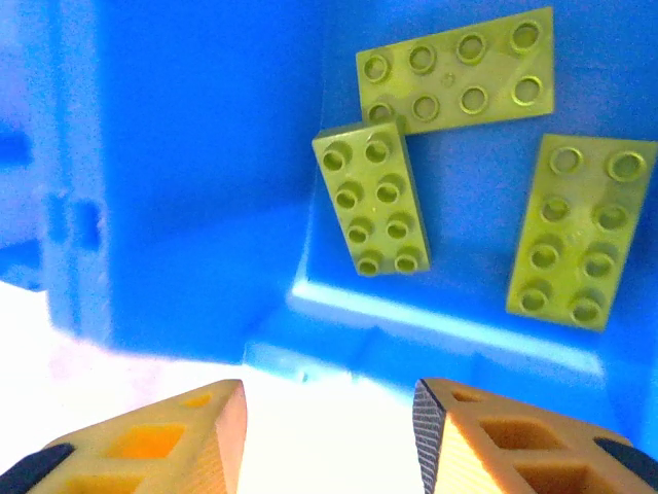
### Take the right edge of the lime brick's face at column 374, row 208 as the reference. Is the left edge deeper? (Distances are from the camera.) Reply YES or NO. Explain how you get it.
Normal (right, down, forward): x=-0.30, y=0.52, z=-0.80
Result: YES

